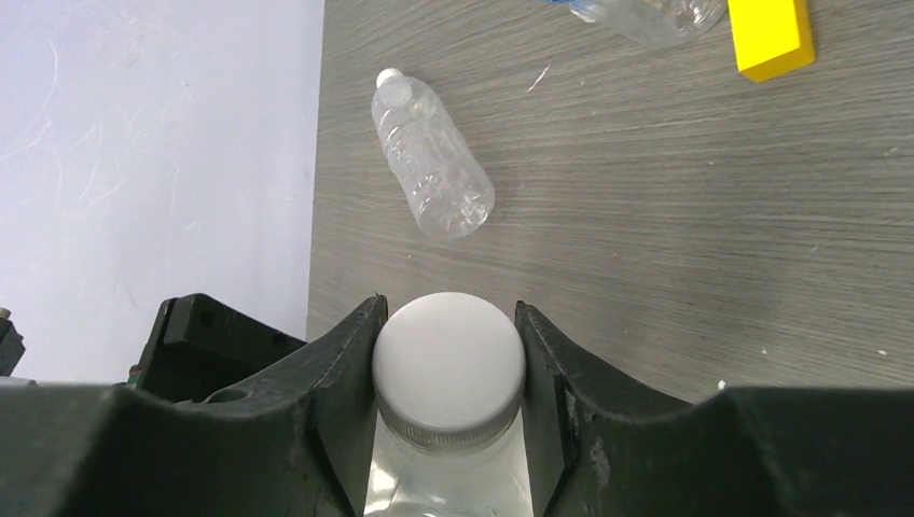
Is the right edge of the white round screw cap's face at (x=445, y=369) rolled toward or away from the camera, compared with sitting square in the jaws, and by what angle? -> toward by 3°
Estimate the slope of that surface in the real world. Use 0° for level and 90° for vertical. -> 57°
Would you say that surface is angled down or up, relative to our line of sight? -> up
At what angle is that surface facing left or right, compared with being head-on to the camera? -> left by 4°
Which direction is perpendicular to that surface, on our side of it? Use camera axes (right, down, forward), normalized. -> [-0.05, -0.57, -0.82]
